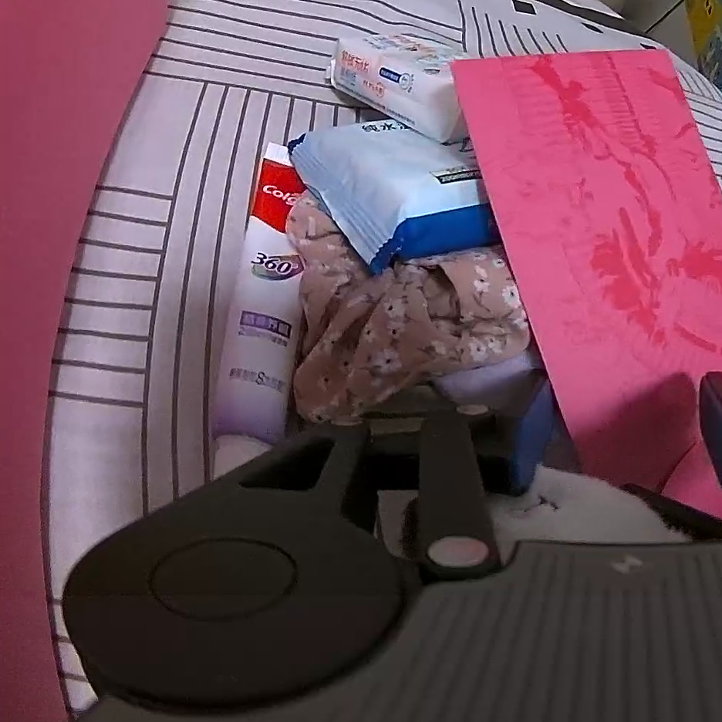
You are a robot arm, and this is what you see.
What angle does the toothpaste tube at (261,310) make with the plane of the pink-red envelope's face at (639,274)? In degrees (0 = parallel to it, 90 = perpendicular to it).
26 degrees

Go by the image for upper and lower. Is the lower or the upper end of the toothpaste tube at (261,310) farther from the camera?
upper

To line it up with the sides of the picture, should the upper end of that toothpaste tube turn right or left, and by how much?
turn it left by 6 degrees

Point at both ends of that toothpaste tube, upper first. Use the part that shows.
(287,146) and (254,476)

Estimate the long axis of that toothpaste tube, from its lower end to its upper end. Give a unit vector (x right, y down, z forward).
(-0.02, -0.86, 0.50)

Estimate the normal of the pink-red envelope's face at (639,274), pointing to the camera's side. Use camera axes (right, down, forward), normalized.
(-0.15, -0.06, -0.99)

